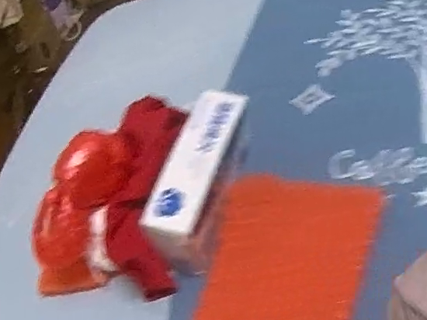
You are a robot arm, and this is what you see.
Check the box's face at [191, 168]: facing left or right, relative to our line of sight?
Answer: Left.
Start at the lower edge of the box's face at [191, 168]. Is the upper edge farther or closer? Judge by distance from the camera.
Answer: Farther.
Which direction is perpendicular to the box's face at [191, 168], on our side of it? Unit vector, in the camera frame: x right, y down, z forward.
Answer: x=-0.10, y=-0.58, z=-0.81
